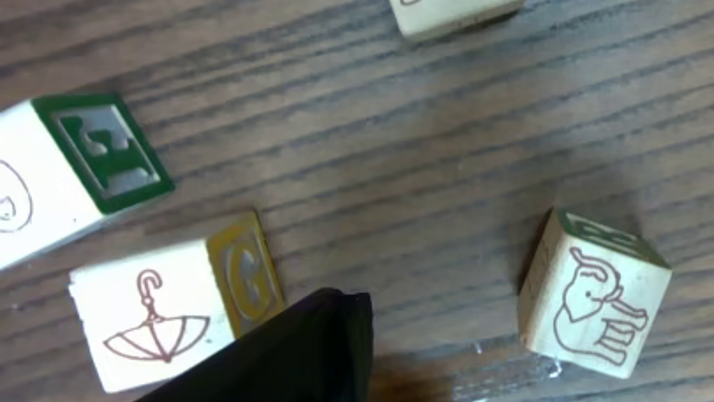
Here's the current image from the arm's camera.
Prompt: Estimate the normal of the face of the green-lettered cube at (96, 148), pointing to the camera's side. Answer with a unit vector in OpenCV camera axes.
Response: [0.85, -0.43, -0.30]

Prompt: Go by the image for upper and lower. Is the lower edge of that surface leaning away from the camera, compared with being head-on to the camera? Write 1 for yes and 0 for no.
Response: 0

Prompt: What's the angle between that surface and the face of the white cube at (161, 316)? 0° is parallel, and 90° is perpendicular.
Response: 89 degrees.

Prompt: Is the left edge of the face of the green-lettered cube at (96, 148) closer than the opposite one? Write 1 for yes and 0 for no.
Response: 1

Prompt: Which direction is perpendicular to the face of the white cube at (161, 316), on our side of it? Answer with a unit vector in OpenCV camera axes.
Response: [-0.19, 0.27, -0.94]

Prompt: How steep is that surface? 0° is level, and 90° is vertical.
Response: 4 degrees.

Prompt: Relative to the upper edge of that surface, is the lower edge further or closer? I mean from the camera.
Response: Further.

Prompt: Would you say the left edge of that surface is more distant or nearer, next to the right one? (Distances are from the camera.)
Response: More distant.

